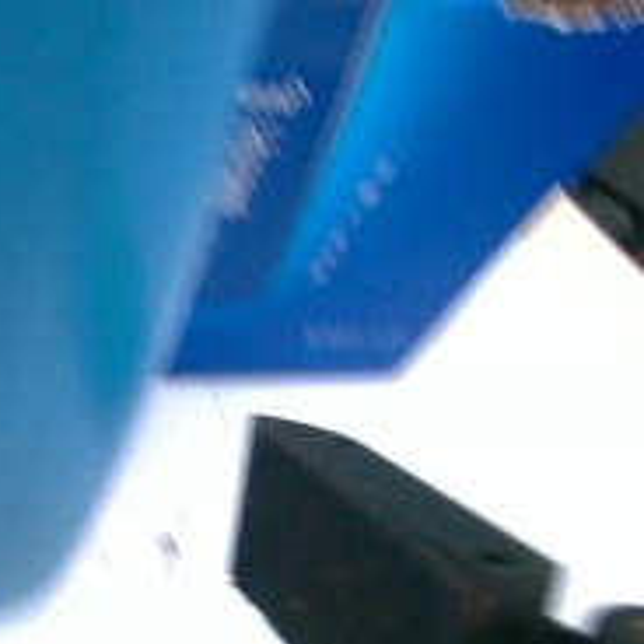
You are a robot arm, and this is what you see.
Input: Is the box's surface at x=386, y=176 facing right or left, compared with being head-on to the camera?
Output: Right.
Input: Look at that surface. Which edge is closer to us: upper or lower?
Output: Upper.
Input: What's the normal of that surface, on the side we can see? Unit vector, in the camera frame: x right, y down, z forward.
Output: x=0.36, y=0.72, z=-0.59
